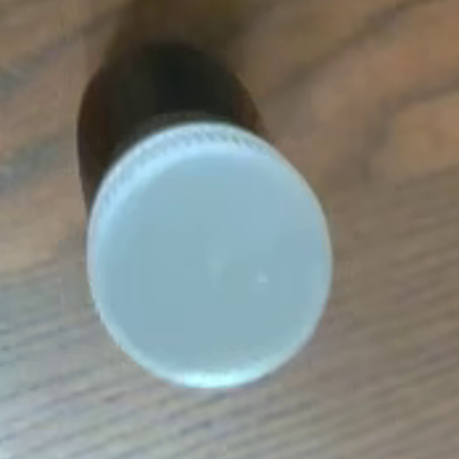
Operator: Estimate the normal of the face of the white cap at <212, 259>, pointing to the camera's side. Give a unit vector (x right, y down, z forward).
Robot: x=0.09, y=0.25, z=-0.96
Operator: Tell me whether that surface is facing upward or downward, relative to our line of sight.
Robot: Downward
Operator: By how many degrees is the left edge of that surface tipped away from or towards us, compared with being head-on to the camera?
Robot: 4 deg towards us
